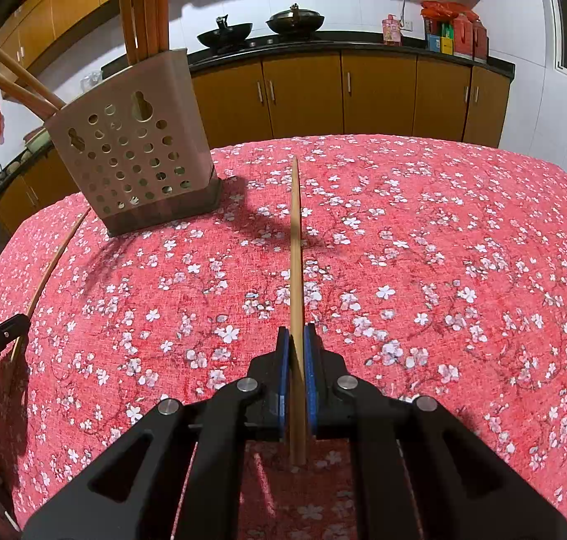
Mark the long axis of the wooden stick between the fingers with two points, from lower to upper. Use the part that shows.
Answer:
(x=299, y=465) and (x=295, y=156)
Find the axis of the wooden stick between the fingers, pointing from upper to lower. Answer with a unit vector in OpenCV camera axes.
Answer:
[-0.02, 0.77, -0.63]
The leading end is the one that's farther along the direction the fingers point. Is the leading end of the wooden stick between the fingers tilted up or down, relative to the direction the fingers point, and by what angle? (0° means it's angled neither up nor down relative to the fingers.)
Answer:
Up by 36 degrees.
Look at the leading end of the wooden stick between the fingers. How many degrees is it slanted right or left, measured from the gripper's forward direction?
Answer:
Left by 1 degree.
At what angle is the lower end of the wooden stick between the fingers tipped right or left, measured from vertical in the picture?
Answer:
Right by 1 degree.
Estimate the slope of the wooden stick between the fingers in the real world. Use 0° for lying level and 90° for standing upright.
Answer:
1 degree.
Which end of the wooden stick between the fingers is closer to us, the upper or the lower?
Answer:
Lower.
